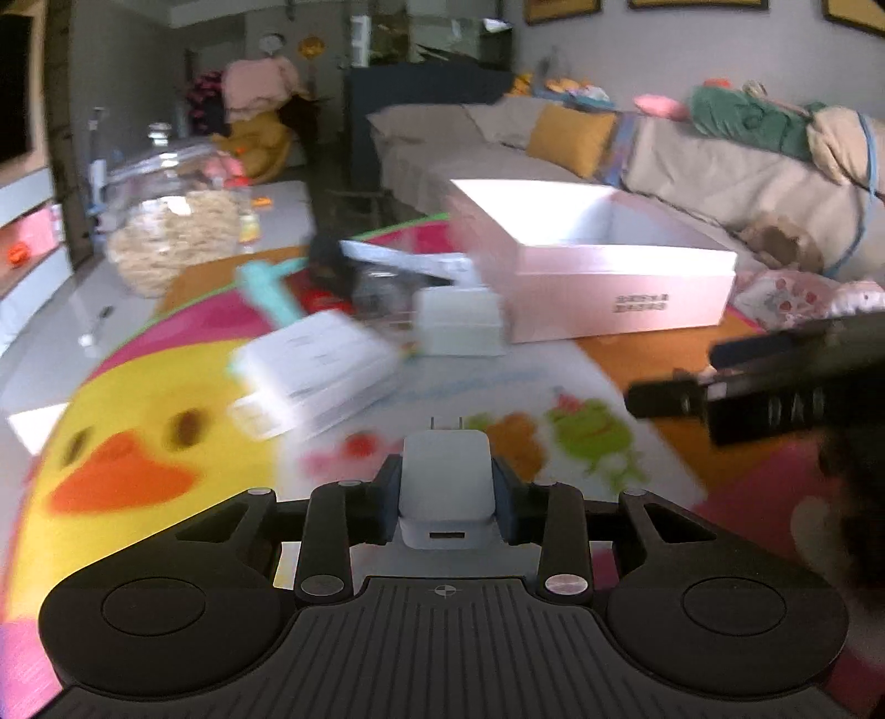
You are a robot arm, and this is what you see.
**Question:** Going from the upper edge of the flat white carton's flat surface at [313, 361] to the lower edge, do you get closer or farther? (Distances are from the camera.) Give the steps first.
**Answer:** Normal (right, down, forward): (0.07, -0.80, -0.59)
Result: closer

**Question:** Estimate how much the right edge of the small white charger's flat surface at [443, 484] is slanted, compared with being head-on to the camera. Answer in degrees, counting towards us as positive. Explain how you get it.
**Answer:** Normal (right, down, forward): (-0.06, -0.75, -0.65)
Result: 4

